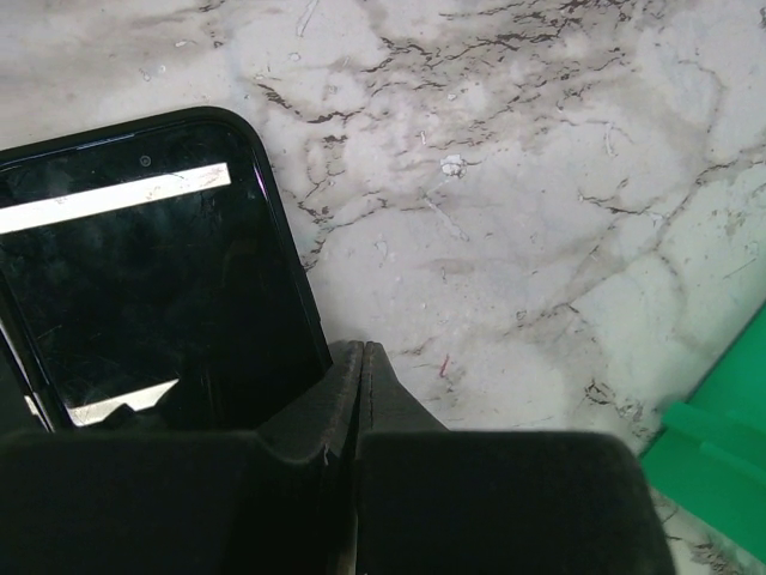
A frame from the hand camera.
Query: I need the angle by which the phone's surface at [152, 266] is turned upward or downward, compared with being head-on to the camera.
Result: 3 deg downward
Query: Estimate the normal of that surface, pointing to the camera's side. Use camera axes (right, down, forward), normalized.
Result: x=0.24, y=0.10, z=-0.96
